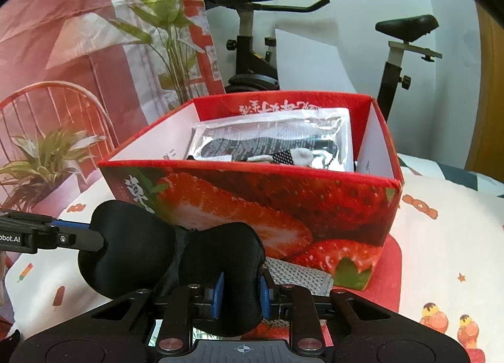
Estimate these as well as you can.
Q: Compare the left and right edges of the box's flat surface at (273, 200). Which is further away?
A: left
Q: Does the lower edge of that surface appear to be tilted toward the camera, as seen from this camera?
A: nope
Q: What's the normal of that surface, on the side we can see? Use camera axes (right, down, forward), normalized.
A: [-0.36, 0.55, -0.75]
